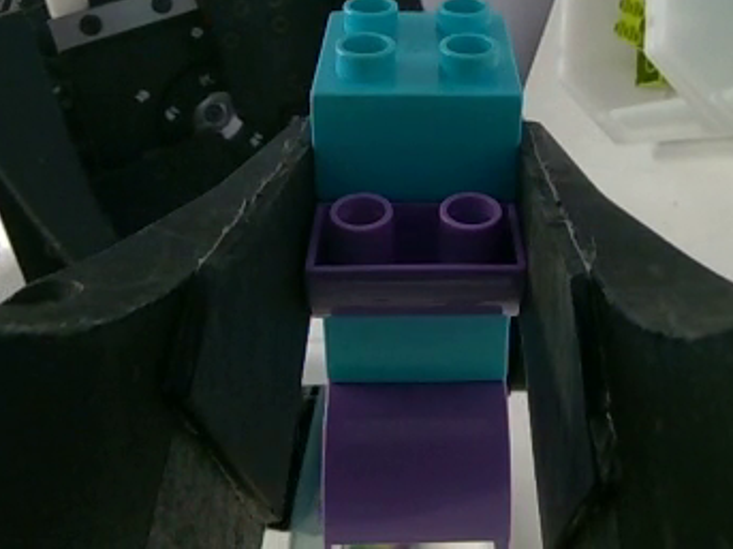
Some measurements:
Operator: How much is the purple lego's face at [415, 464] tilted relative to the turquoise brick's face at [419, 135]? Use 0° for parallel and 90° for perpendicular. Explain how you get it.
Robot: Normal (right, down, forward): x=-0.08, y=0.09, z=-0.99
Other normal: x=-0.05, y=0.64, z=-0.77
Result: 34 degrees
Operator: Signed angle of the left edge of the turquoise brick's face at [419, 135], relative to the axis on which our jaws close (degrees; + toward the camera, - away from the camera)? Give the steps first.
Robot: Normal (right, down, forward): x=-0.05, y=0.64, z=-0.77
Line between the fingertips: x=0.99, y=0.02, z=-0.11
Result: 3
